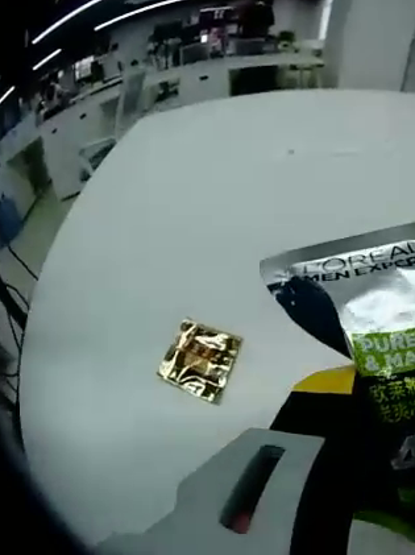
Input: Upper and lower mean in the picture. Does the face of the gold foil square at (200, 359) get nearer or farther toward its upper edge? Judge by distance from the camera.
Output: Farther
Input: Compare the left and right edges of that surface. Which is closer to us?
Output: The right edge
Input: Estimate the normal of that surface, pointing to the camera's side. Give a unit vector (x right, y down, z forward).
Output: (-0.29, -0.65, -0.70)
